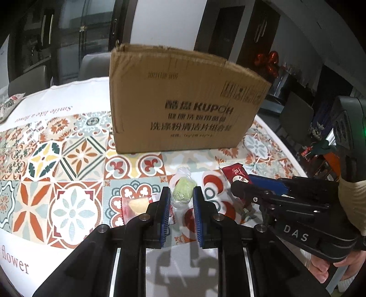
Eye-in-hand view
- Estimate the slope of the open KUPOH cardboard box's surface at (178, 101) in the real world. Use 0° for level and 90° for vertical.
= 88 degrees
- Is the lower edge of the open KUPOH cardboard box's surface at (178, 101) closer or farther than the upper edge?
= farther
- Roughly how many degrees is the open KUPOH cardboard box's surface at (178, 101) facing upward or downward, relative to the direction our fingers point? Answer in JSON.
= {"direction": "down", "degrees": 36}
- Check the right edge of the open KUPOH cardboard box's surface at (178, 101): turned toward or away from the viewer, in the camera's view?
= away
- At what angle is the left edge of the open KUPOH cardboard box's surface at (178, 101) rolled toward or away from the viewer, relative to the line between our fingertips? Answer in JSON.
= {"direction": "toward", "degrees": 15}
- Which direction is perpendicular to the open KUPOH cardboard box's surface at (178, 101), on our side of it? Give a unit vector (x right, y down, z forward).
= x=0.26, y=0.73, z=-0.63
